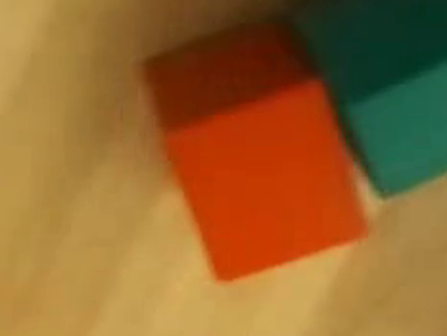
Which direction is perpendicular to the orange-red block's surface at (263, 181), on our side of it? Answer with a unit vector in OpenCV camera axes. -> x=0.16, y=0.45, z=-0.88
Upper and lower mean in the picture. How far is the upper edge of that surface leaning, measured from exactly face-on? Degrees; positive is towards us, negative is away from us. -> 28
